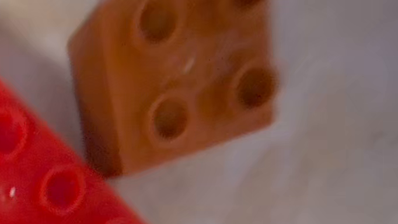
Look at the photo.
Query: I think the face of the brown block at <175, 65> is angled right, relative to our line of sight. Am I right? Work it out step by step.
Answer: Normal (right, down, forward): [0.43, -0.08, -0.90]
Result: Yep.
